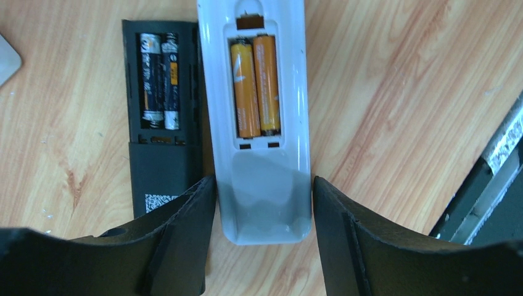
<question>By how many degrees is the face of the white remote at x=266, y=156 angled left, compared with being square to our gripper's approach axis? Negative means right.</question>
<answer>3</answer>
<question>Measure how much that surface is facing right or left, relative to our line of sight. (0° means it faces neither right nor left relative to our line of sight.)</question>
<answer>2° left</answer>
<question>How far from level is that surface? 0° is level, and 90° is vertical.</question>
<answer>0°</answer>
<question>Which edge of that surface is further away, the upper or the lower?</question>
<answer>the lower edge</answer>
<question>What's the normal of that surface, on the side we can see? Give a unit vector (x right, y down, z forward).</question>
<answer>[-0.05, 0.20, -0.98]</answer>
